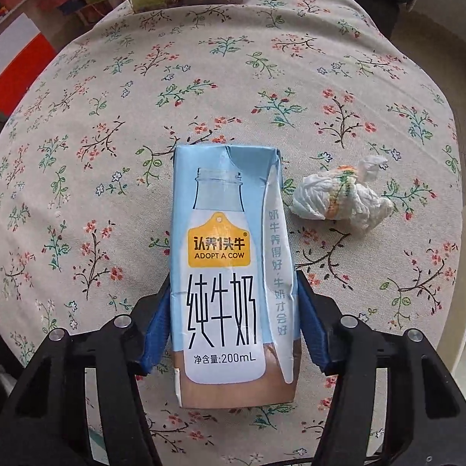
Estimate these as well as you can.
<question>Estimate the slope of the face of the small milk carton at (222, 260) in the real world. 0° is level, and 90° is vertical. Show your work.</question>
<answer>Normal (right, down, forward): [0.09, -0.21, -0.97]
Up: [-0.12, -0.19, -0.97]
Result: 12 degrees</answer>
